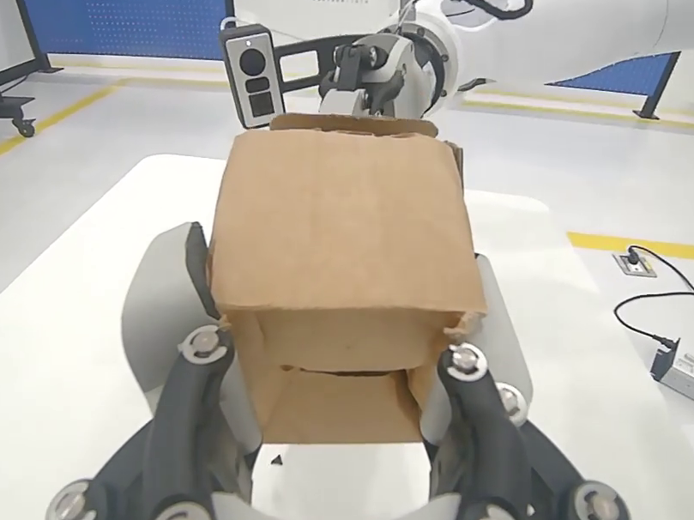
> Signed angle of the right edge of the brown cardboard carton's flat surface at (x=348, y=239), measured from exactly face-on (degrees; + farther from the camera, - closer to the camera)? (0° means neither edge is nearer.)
3
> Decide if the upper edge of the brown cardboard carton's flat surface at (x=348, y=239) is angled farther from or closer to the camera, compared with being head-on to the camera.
farther
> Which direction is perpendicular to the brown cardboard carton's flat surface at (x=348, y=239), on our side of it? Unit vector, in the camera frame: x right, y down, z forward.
[0.04, -0.46, -0.89]
